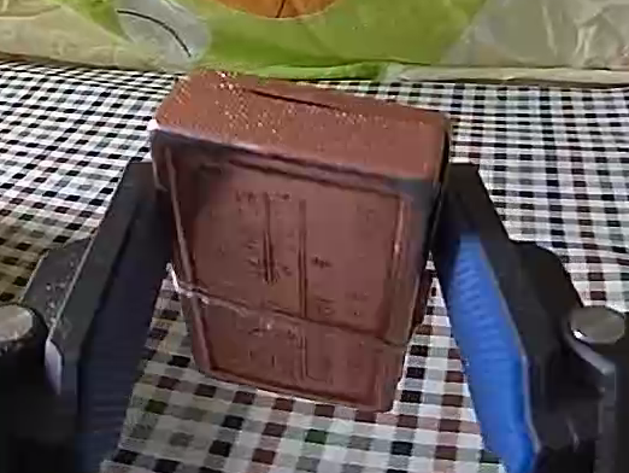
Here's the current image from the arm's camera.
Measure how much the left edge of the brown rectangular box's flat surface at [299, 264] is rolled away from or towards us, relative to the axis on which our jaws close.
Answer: Away by 13°
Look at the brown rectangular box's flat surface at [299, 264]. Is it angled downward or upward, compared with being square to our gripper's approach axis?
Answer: Down
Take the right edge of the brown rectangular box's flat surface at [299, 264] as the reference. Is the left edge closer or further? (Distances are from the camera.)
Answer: Further
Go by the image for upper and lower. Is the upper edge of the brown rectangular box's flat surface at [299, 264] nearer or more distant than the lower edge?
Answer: Nearer
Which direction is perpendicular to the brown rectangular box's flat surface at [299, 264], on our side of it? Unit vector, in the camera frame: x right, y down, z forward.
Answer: (-0.20, 0.66, -0.72)
